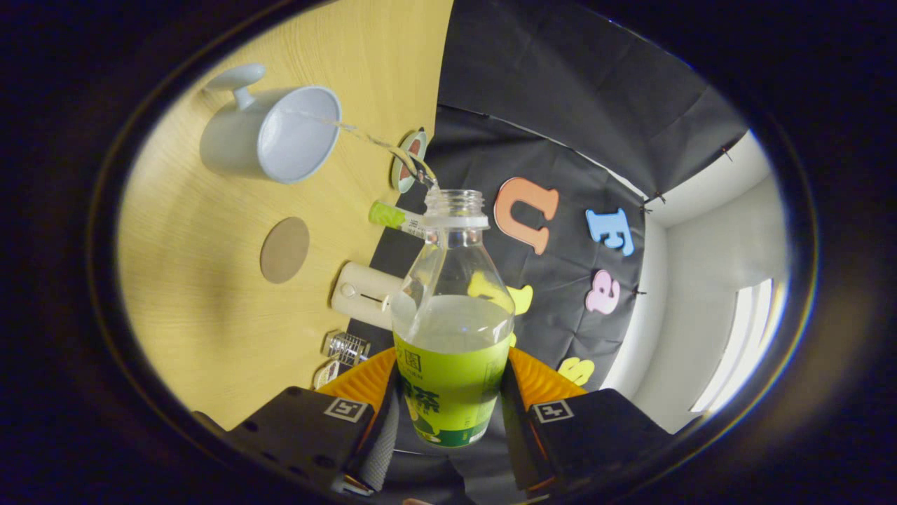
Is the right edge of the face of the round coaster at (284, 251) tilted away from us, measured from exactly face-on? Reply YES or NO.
YES

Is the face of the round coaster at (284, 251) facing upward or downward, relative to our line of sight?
Down

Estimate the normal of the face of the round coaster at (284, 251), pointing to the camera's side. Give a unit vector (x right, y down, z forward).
(0.94, 0.34, 0.09)

